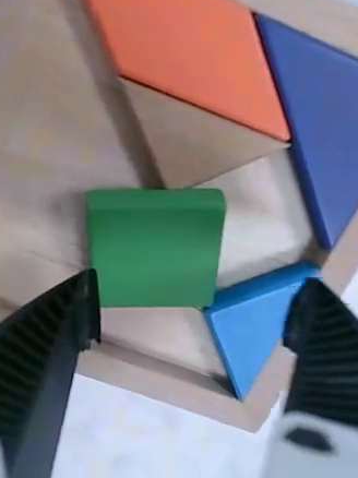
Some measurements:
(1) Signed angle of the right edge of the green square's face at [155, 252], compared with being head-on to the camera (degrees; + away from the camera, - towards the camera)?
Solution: 3
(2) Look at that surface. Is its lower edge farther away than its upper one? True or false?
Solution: true
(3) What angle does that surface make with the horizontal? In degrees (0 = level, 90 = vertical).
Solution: 7°
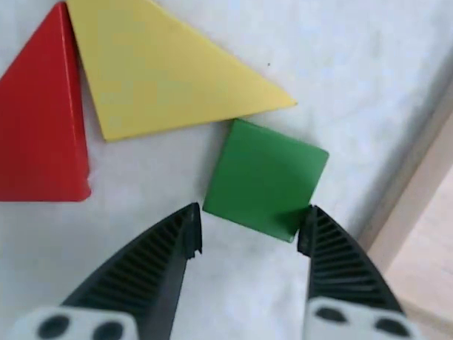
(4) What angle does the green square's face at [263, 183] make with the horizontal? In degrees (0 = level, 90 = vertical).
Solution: 2°
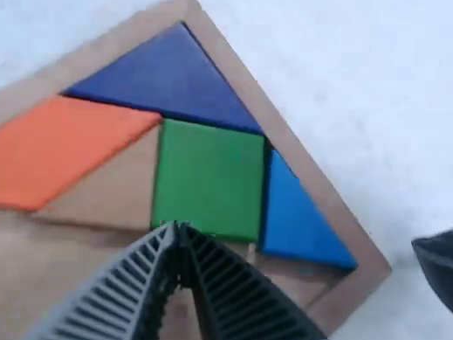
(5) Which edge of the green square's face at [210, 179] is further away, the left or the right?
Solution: right
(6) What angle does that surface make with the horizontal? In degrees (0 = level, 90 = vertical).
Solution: 2°
